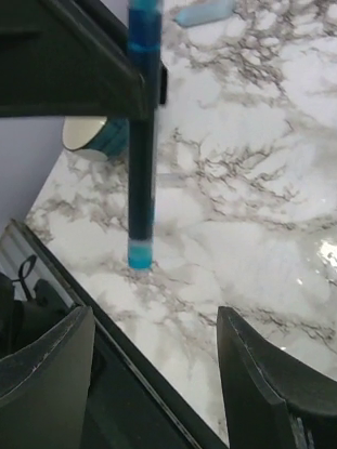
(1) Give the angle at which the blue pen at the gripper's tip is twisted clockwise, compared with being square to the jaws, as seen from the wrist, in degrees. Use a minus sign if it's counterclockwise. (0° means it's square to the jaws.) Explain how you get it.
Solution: Ends: upper [153, 0]; lower [138, 268]
Axis, lower to upper (right, down, forward): (0.09, -0.84, -0.53)
Fingers: (0.00, -0.71, 0.71)
Result: 6
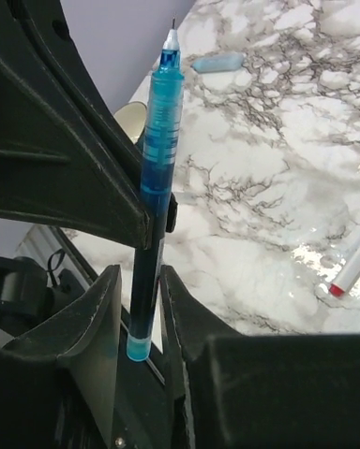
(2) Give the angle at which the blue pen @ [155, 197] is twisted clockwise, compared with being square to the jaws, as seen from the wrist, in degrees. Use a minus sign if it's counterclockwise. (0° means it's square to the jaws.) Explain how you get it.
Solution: Ends: upper [174, 22]; lower [138, 361]
Axis, lower to upper (right, down, forward): (0.13, -0.87, -0.48)
Fingers: (-0.05, -0.76, 0.65)
Result: 6
